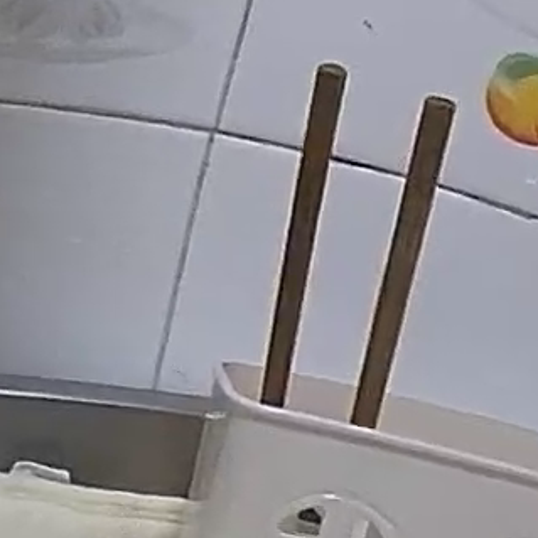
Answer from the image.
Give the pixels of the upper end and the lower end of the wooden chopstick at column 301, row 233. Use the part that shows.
column 333, row 63 and column 271, row 405

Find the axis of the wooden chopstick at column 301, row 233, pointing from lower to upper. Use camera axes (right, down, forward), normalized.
x=0.13, y=-0.88, z=-0.45

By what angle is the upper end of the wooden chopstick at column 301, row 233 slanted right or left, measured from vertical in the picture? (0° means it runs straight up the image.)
Right by 10°.

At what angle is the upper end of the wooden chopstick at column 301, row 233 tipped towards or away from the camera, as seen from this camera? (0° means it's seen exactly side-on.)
Towards the camera by 25°.

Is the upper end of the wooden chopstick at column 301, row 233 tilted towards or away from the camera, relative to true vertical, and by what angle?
Towards the camera by 22°.

